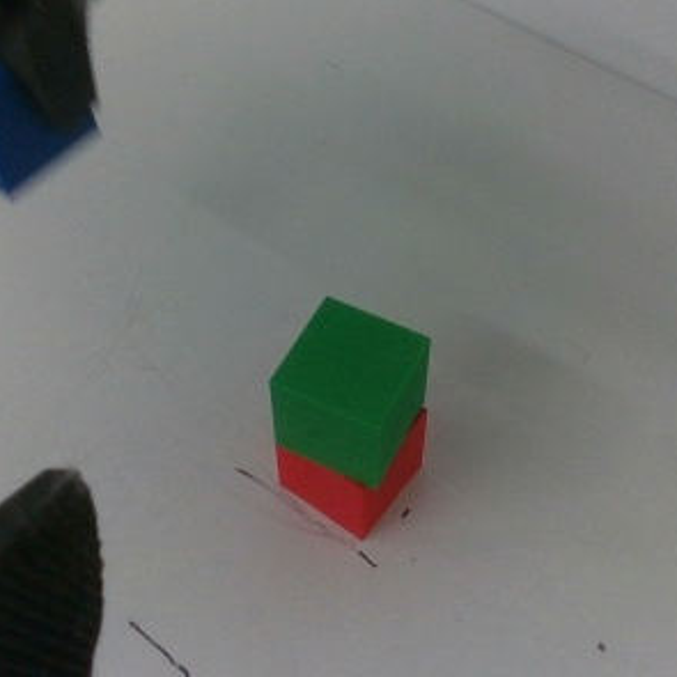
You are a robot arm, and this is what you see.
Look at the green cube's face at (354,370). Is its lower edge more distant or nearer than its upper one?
Nearer.
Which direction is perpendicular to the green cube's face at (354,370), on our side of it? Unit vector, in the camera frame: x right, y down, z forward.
[0.01, -0.53, -0.85]
